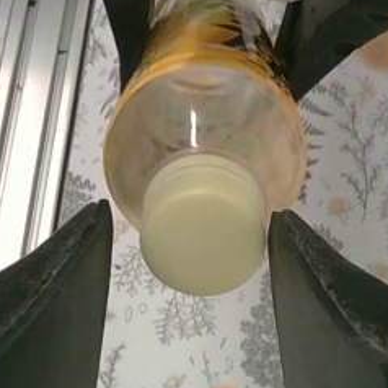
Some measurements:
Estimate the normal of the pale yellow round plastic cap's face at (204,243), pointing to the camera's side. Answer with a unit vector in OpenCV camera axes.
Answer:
[-0.04, 0.43, -0.90]
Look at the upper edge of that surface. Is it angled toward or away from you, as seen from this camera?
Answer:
Toward
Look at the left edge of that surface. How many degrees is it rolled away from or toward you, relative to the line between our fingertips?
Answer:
2 degrees away
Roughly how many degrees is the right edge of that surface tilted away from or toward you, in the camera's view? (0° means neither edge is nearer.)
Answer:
2 degrees toward
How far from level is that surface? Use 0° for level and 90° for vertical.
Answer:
40 degrees
